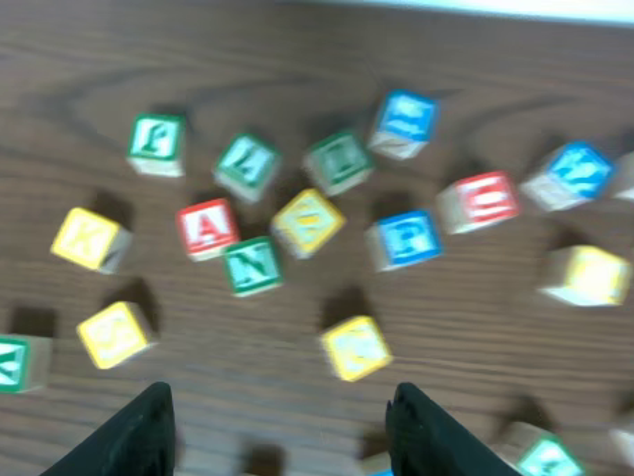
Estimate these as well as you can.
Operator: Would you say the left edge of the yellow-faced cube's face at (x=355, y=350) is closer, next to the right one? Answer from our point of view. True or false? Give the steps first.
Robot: Normal (right, down, forward): x=0.13, y=-0.17, z=-0.98
Result: True
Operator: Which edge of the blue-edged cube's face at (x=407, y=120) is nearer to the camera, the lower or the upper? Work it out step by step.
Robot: Normal (right, down, forward): x=0.12, y=-0.20, z=-0.97
Result: The lower edge
